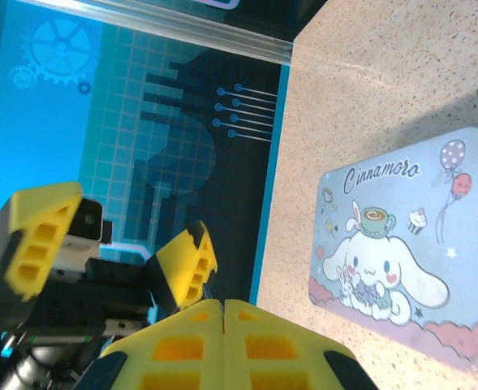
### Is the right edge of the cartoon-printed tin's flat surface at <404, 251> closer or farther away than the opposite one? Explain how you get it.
Normal (right, down, forward): x=-0.96, y=-0.14, z=-0.25
Result: closer

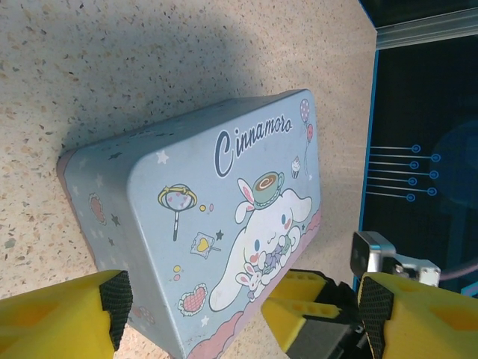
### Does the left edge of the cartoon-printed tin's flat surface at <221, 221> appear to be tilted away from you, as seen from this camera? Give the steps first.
Normal (right, down, forward): x=0.78, y=0.11, z=-0.61
Result: no

